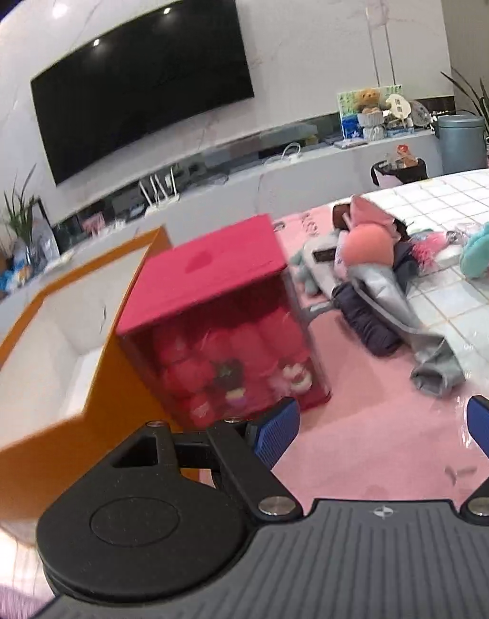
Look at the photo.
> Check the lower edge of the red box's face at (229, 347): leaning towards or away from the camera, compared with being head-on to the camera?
away
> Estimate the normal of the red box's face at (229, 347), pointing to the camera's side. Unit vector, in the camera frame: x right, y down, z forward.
[0.02, 0.45, -0.89]
